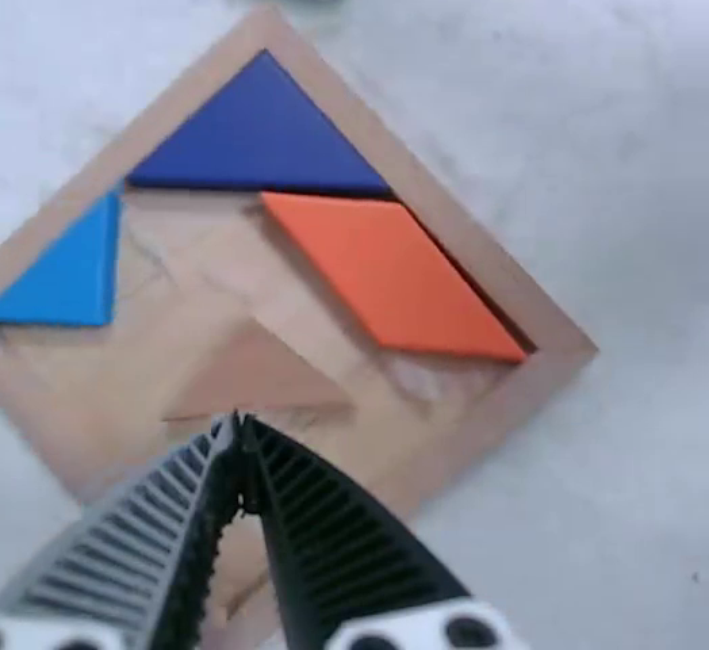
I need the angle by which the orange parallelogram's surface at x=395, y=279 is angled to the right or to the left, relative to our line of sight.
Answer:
Right by 5°.
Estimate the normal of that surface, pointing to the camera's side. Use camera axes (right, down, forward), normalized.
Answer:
(0.02, -0.03, -1.00)
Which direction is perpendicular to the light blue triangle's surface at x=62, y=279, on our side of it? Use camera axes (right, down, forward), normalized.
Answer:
(0.01, -0.09, -1.00)
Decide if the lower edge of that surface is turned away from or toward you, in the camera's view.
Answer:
Toward.
